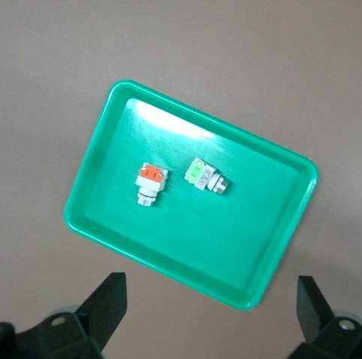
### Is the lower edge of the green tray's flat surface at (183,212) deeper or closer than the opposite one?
deeper

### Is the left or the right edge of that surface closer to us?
the right edge

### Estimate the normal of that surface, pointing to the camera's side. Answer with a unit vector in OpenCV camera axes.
(-0.24, 0.08, -0.97)

